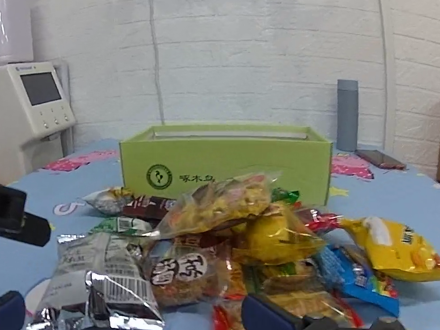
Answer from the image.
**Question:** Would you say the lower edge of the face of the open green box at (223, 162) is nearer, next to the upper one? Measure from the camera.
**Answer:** no

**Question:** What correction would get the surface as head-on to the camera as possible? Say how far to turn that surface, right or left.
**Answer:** turn it 4° right

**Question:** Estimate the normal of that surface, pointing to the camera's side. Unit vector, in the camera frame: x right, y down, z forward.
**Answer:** x=-0.08, y=0.24, z=-0.97

